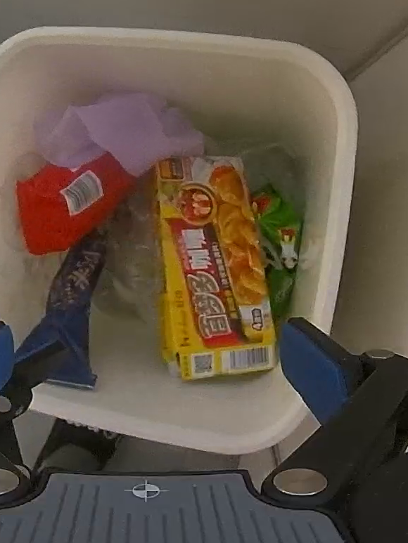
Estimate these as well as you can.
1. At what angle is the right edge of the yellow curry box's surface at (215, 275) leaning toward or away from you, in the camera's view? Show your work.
Normal (right, down, forward): x=0.12, y=-0.21, z=-0.97
Result: 8 deg away.
